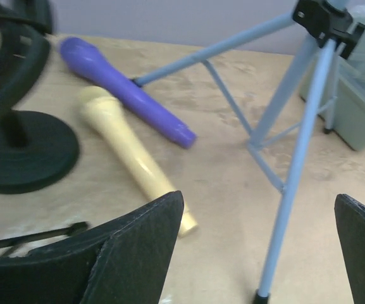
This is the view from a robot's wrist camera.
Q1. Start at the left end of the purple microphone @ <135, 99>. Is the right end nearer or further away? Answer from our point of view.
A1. nearer

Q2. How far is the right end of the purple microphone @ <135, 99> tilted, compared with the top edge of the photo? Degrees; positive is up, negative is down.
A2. -38

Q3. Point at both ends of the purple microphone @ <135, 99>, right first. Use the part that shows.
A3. <192, 144> and <62, 41>

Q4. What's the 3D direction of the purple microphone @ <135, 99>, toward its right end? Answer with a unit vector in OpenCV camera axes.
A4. x=0.76, y=0.62, z=-0.19

